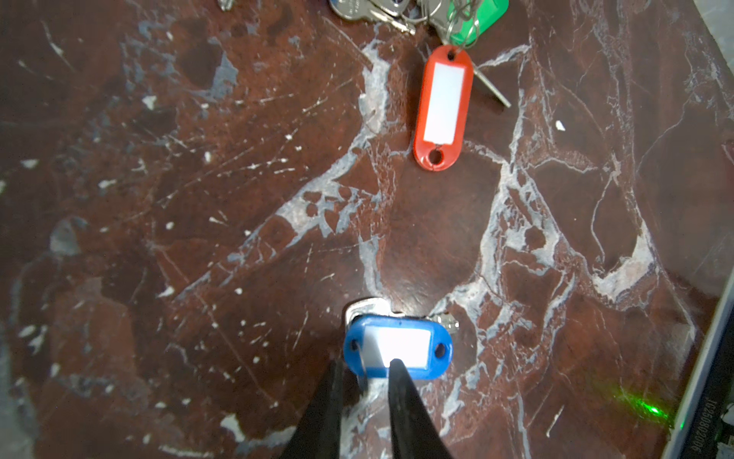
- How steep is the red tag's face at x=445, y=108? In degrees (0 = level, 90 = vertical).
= 13 deg
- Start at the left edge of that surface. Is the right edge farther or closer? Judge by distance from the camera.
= Farther
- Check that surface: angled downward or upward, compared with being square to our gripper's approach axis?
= Up
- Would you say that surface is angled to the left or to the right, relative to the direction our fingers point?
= Right
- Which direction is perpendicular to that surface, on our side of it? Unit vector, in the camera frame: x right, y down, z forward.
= (0.20, 0.11, -0.97)
